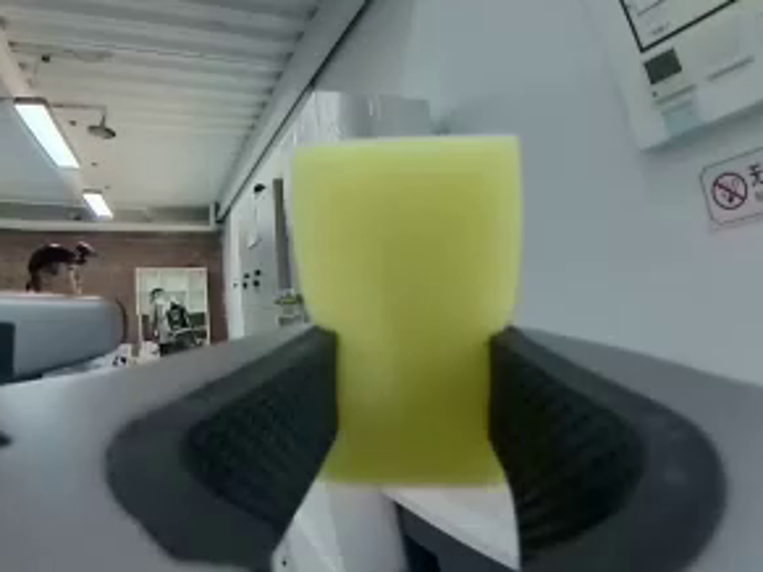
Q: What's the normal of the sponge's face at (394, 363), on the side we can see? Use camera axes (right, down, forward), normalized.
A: x=-0.04, y=0.22, z=-0.98
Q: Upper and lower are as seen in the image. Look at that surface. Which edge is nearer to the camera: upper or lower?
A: The upper edge
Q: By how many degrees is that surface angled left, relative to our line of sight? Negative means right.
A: 0
